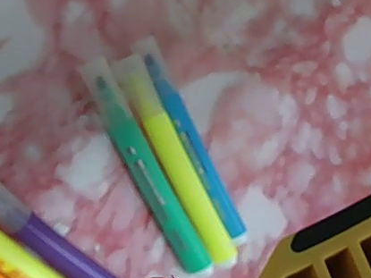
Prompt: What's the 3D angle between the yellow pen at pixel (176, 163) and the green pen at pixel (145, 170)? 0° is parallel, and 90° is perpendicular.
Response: 0 degrees

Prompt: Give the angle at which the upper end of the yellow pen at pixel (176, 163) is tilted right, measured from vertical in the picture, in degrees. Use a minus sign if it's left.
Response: -27

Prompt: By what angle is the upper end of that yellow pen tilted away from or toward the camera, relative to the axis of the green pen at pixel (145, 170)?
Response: 0 degrees

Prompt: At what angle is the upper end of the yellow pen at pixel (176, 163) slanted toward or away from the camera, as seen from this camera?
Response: toward by 8 degrees

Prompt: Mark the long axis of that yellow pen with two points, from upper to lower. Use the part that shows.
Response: (125, 59) and (231, 265)

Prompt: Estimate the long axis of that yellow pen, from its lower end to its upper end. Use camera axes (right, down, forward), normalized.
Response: [-0.44, -0.89, -0.10]

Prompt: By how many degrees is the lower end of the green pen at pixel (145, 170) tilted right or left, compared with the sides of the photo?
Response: right by 28 degrees

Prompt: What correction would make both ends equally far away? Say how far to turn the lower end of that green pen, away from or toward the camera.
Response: turn it toward the camera by 7 degrees

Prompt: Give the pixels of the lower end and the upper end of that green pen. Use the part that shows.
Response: (203, 273) and (92, 62)

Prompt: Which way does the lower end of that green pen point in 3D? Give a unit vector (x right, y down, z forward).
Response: [0.45, 0.89, 0.10]

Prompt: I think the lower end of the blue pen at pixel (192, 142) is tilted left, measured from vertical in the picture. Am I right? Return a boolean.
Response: false

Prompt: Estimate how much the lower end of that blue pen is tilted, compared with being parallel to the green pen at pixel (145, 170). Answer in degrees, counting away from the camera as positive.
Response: -2

